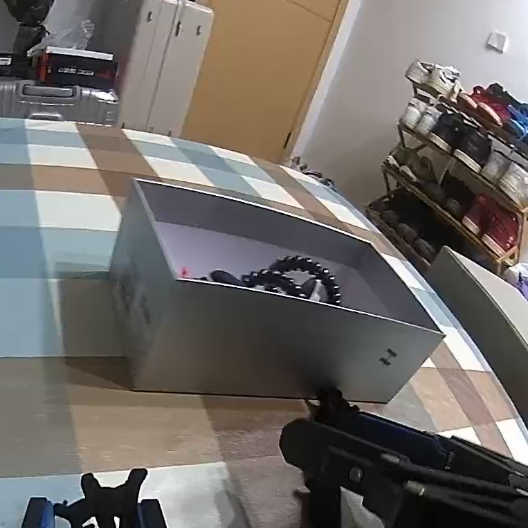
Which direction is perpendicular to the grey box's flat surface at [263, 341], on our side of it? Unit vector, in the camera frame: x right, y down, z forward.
(0.36, 0.56, -0.75)
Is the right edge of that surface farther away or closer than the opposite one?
farther away
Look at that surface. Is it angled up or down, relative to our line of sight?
down
